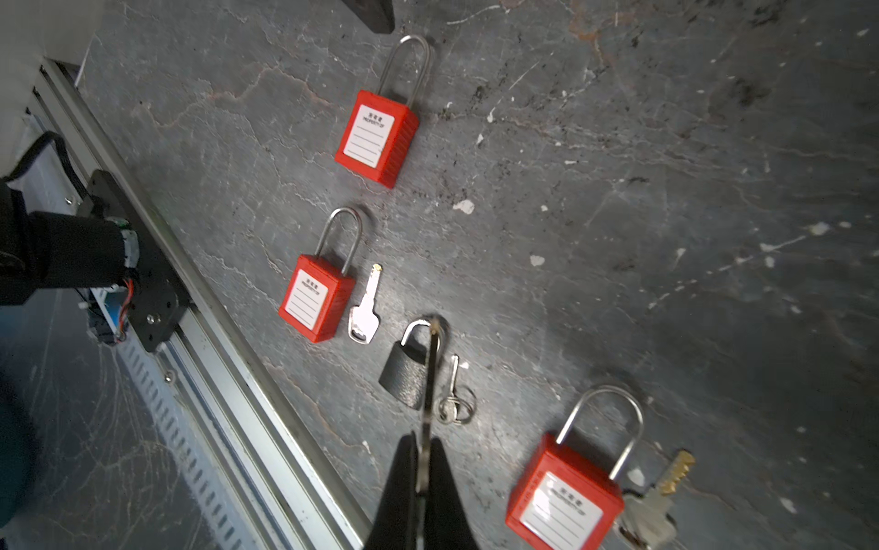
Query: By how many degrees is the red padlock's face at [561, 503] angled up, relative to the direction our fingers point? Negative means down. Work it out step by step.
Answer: Normal (right, down, forward): (-0.33, -0.02, -0.95)
Fingers: (-0.06, -0.45, 0.89)
Result: 28
